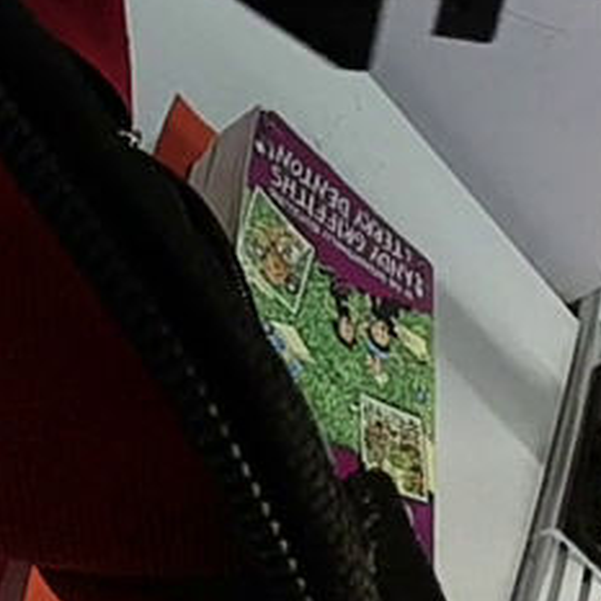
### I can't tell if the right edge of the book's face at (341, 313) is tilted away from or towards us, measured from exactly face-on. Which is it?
away from us

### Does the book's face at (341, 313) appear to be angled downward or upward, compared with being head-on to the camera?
upward

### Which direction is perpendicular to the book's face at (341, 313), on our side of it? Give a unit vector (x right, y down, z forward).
(0.74, -0.34, -0.58)

